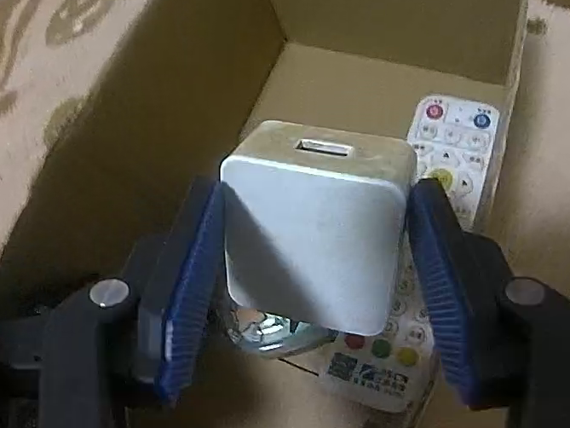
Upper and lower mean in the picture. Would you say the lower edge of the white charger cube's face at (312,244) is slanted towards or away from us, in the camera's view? Away from us.
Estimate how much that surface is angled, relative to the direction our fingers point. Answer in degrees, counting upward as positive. -1
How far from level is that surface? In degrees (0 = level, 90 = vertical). 52 degrees.
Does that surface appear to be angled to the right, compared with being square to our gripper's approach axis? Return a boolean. False
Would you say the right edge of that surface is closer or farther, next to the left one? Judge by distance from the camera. Closer.
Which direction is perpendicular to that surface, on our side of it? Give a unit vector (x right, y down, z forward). [-0.26, 0.52, -0.81]
